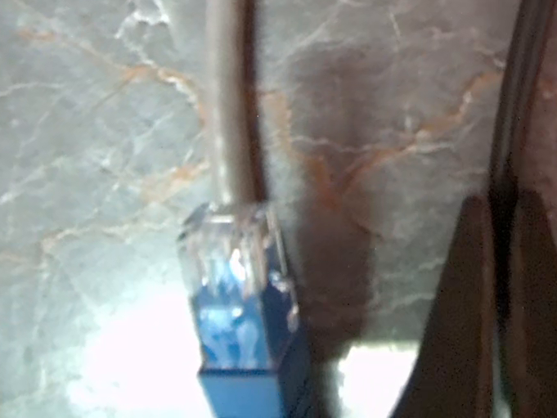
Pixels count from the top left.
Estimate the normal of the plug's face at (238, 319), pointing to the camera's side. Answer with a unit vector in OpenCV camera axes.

x=-0.40, y=0.52, z=-0.76

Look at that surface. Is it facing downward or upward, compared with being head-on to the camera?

downward

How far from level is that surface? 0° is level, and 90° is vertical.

8°

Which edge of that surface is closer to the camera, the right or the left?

the right edge

